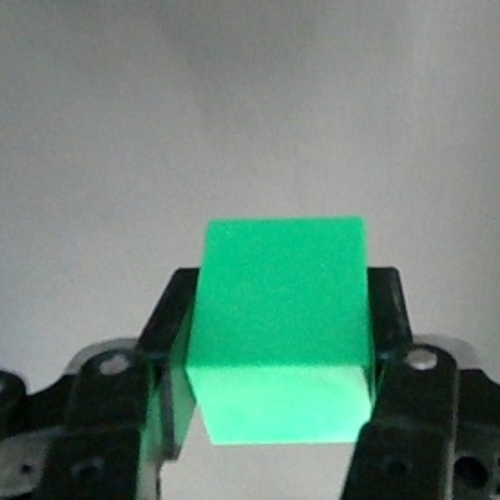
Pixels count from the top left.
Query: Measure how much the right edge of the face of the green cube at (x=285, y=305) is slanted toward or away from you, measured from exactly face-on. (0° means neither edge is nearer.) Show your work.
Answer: Normal (right, down, forward): (-0.08, -0.57, -0.82)
Result: 3° toward
